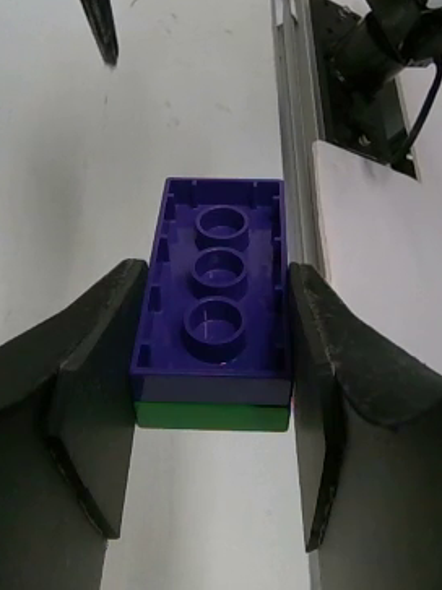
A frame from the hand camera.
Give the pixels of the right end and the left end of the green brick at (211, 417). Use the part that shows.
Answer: (288, 419) and (134, 415)
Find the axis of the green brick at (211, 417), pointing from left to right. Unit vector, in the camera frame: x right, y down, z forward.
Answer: x=1.00, y=0.03, z=-0.05
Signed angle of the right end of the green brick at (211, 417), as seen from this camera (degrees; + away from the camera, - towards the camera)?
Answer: -3
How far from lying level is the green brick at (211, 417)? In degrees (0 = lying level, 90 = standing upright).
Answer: 31 deg
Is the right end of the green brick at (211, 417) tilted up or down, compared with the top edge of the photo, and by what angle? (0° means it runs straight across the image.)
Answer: down by 2 deg
